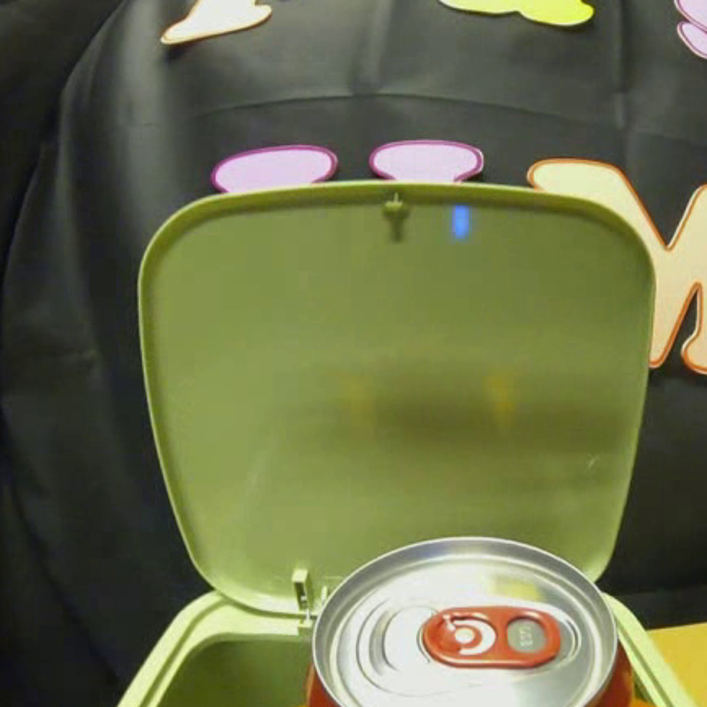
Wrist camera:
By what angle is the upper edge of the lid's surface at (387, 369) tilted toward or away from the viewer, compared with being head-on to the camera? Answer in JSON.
{"direction": "toward", "degrees": 13}

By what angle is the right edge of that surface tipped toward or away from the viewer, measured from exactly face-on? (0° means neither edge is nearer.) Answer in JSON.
{"direction": "toward", "degrees": 3}

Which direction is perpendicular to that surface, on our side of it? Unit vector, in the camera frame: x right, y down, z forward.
(-0.11, 0.19, -0.97)

